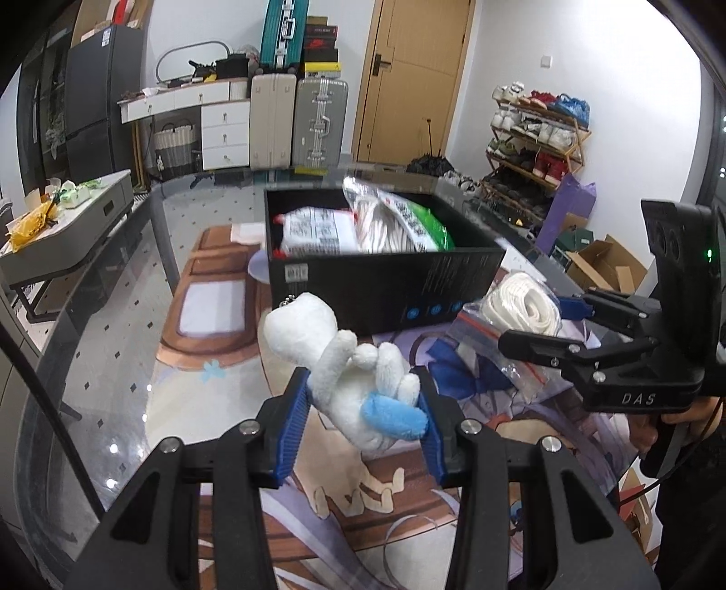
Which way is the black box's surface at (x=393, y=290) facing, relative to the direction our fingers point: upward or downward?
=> Down
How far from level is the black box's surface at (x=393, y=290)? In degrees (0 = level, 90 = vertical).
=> 90°
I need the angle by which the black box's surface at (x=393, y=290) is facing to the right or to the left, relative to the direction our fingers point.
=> Right by 21°
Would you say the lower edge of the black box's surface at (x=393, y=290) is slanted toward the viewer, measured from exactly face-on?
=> No
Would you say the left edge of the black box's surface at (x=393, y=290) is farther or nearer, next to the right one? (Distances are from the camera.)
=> Nearer
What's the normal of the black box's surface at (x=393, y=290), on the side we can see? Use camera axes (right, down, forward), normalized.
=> x=0.33, y=0.63, z=-0.70
